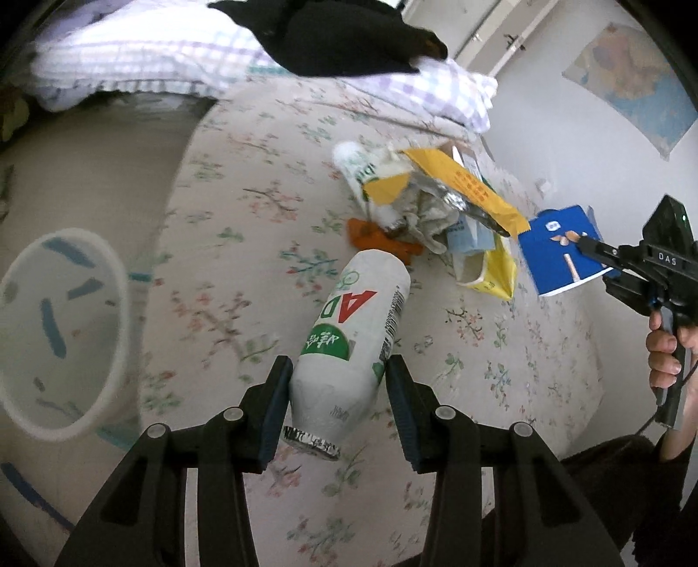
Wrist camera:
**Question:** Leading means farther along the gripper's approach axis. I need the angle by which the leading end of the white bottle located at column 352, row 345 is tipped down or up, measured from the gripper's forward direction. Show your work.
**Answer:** Ends: upper column 389, row 252; lower column 313, row 437
Axis, lower to upper (right, down, forward): (0.34, -0.70, 0.63)
Fingers: (-0.04, -0.23, 0.97)
Result: 36 degrees up

